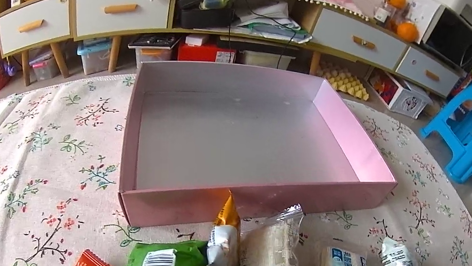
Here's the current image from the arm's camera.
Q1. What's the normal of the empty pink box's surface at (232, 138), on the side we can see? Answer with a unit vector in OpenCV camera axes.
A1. [0.20, -0.75, -0.63]

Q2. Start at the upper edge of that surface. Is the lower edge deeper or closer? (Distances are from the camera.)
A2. Closer.

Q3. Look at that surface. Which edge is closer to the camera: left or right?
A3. The left edge.

